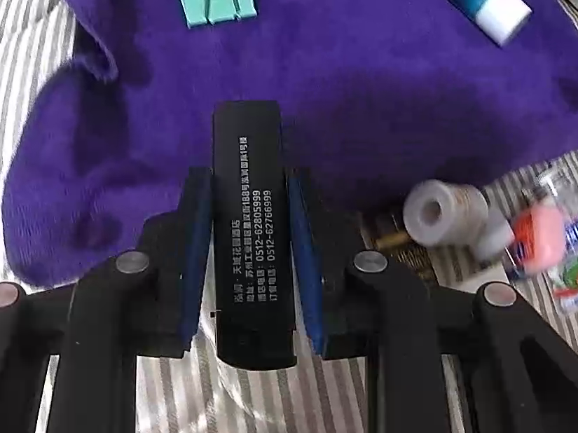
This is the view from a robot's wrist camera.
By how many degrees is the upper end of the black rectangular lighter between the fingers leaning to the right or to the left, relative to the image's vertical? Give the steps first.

Ends: upper (247, 100); lower (262, 370)
Result: To the left by 3 degrees

